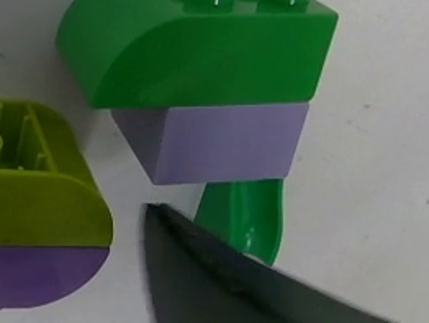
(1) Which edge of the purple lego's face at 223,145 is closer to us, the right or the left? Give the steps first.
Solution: Normal (right, down, forward): [0.36, 0.58, -0.73]
Result: left
